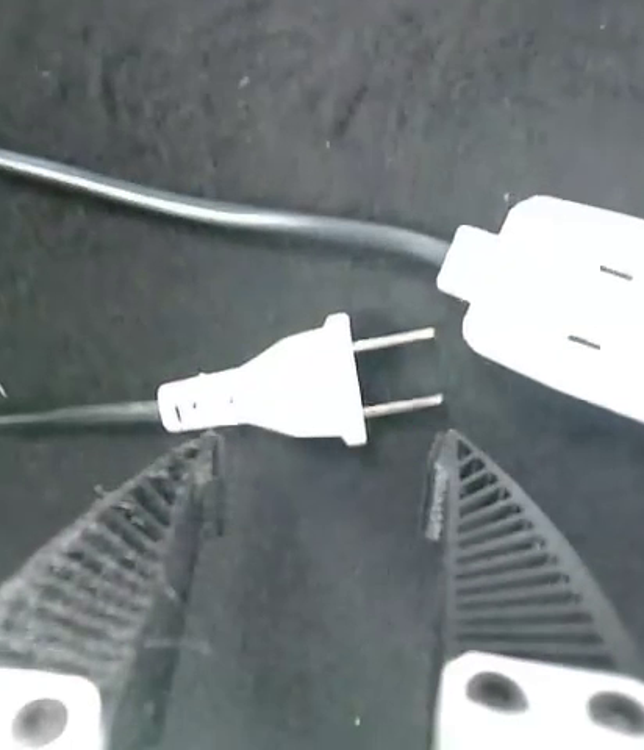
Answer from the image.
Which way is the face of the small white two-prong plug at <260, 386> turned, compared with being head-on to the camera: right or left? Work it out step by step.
Normal (right, down, forward): (-0.25, 0.20, -0.95)
Result: Left.

